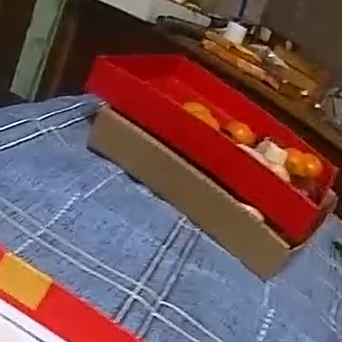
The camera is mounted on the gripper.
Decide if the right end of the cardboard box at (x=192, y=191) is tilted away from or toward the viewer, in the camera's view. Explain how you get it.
Ends: right (x=284, y=269); left (x=93, y=121)
Axis, left to right (right, down, forward): [0.78, 0.56, -0.27]
Result: Toward.
